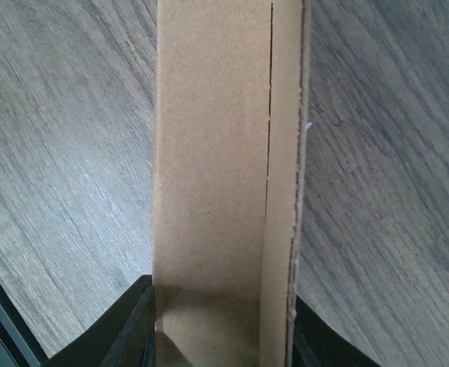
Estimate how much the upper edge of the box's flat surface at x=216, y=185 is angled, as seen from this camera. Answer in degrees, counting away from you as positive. -6
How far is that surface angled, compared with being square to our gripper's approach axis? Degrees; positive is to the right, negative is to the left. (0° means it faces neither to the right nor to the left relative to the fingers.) -2
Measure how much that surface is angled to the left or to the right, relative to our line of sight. 0 degrees
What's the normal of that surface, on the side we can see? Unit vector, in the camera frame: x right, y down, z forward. [0.02, 0.10, -0.99]
